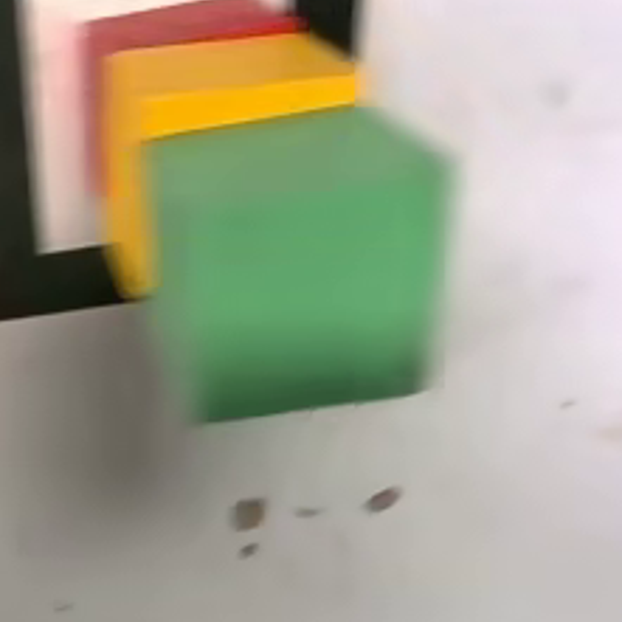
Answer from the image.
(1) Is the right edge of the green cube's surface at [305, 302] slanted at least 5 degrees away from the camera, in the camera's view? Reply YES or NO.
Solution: YES
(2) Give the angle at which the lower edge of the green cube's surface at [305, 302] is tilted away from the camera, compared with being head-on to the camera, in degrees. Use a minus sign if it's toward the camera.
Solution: 19
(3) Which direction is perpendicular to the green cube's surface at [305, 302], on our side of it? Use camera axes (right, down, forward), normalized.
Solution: [0.32, 0.31, -0.90]
